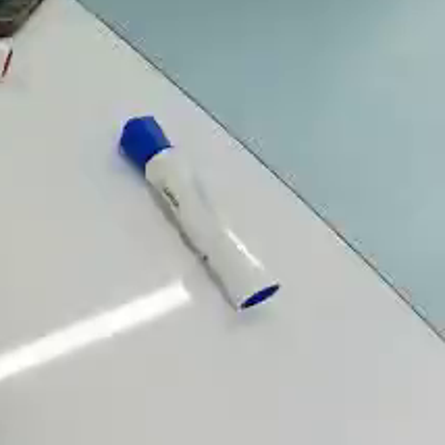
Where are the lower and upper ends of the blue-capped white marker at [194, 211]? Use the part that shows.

[259, 303] and [128, 122]

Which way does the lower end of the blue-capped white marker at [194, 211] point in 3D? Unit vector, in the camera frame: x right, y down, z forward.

(0.53, 0.76, -0.38)

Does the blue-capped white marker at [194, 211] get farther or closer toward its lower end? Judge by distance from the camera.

closer

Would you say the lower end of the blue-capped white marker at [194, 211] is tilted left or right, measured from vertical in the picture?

right

